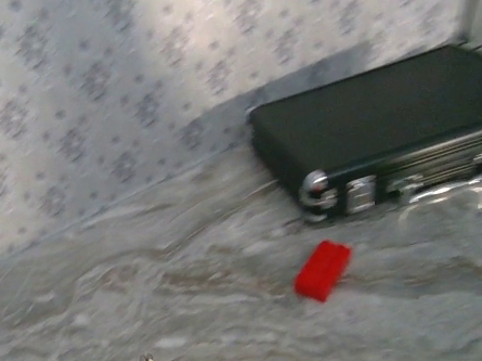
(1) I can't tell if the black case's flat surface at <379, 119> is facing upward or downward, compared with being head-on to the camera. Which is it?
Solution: up
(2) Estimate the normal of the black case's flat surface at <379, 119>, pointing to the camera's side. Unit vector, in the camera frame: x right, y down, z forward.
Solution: [-0.12, -0.81, -0.57]
